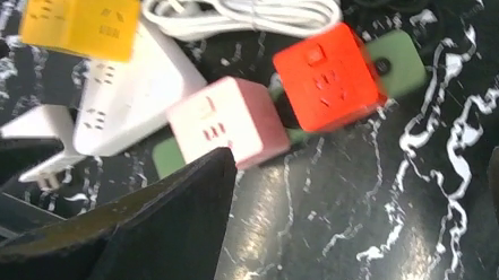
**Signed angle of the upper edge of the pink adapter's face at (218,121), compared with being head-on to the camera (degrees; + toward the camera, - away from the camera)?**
-2

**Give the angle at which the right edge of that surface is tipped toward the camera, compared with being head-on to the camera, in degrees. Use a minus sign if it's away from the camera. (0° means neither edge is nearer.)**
28

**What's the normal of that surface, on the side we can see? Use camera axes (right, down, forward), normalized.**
x=-0.42, y=0.00, z=-0.91

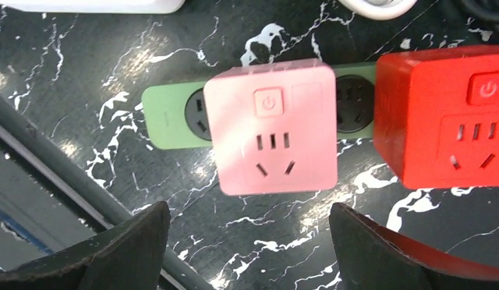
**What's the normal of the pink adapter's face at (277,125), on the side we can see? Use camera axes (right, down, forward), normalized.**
x=-0.12, y=0.32, z=-0.94

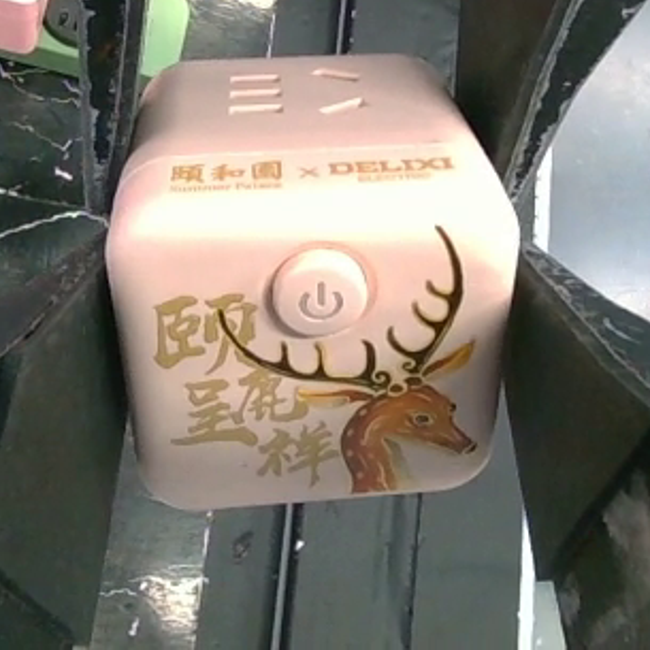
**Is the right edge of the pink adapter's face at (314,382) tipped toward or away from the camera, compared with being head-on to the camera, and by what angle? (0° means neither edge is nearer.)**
6° away from the camera

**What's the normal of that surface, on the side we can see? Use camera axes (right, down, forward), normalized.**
x=0.09, y=0.61, z=-0.79

